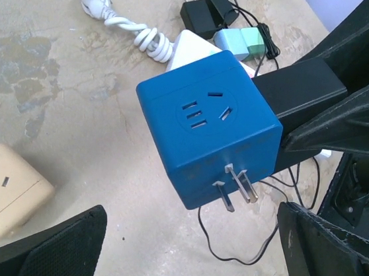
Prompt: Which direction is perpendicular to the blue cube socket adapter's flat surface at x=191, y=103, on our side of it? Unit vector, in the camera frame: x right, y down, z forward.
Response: x=-0.14, y=-0.52, z=-0.84

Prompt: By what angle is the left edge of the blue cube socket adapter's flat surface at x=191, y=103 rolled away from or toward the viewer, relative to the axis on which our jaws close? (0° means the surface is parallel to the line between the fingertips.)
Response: Away by 4°.

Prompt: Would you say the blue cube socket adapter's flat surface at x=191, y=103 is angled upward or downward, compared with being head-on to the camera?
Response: Up.

